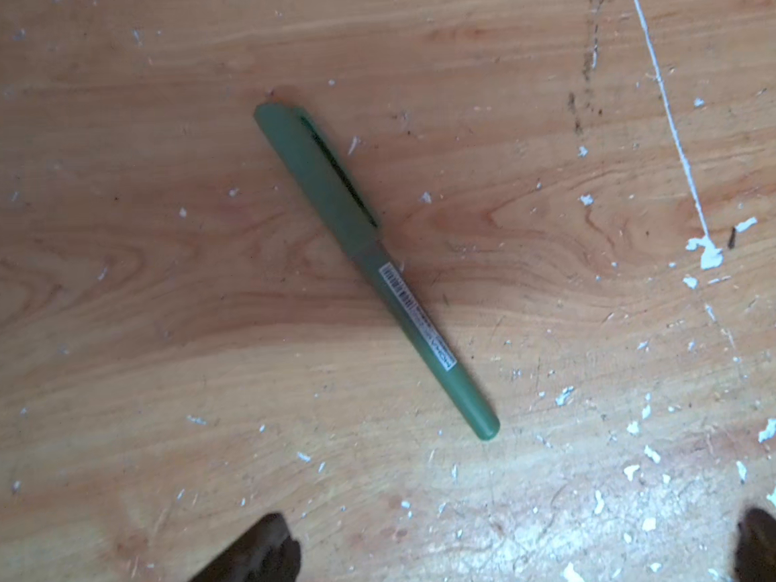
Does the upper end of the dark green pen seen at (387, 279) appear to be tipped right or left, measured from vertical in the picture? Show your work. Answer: Ends: upper (270, 99); lower (491, 439)
Result: left
